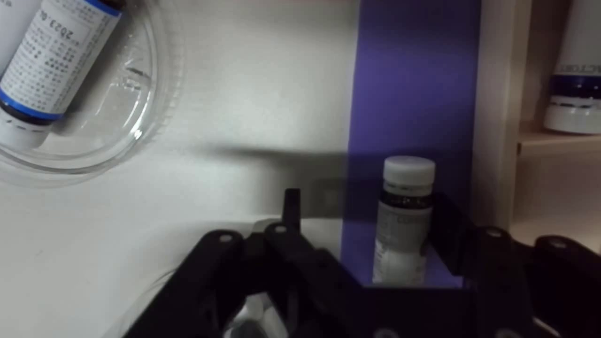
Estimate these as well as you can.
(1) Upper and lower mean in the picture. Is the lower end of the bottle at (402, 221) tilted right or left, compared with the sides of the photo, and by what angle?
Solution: 5 degrees left
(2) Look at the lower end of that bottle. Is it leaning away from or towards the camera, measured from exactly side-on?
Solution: away
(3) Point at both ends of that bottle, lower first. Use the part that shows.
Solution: (396, 288) and (408, 156)
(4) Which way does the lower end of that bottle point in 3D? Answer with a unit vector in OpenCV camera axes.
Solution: x=-0.03, y=0.98, z=0.19
